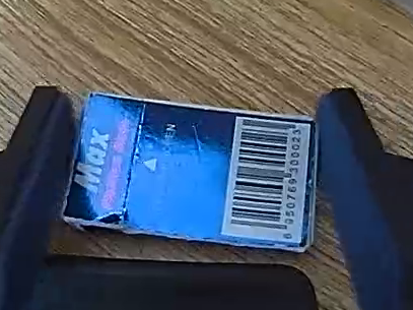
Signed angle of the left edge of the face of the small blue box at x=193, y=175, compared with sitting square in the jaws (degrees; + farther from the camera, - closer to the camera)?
2
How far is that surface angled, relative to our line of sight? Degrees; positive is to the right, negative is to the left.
-1
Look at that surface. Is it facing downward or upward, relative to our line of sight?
upward
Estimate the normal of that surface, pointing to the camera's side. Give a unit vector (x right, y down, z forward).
[0.00, -0.27, -0.96]
